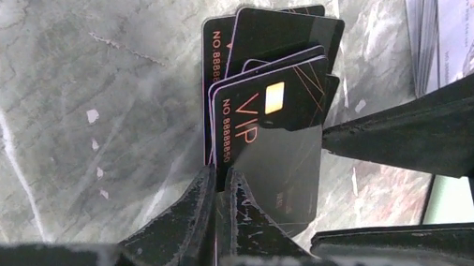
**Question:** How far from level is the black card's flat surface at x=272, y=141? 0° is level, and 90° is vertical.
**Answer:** 3°

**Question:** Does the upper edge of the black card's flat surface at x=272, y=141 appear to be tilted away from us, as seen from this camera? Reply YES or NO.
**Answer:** NO

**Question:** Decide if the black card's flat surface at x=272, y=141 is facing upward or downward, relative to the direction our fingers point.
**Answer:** Upward

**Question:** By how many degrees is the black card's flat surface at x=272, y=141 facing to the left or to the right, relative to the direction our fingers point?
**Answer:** 37° to the right

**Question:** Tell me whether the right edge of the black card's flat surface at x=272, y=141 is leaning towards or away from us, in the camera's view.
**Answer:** Away from us

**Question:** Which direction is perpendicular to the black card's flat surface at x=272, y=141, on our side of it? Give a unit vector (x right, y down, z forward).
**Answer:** x=0.56, y=0.38, z=-0.74

